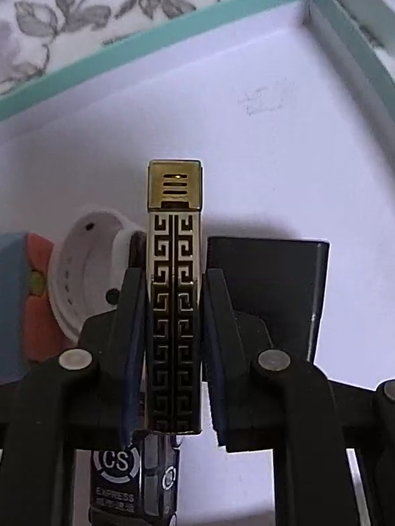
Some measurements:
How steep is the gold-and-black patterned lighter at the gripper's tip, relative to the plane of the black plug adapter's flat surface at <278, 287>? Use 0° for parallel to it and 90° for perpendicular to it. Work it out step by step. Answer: Ends: lower <172, 435>; upper <177, 159>
Axis, upper to lower (right, down, forward): x=0.00, y=1.00, z=-0.06
Other normal: x=-0.19, y=-0.09, z=-0.98
Result: 2°
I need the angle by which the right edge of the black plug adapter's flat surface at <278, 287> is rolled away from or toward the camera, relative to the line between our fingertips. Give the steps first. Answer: Normal (right, down, forward): x=-0.19, y=-0.09, z=-0.98
Line between the fingertips: x=1.00, y=-0.01, z=0.07
Result: 15° toward
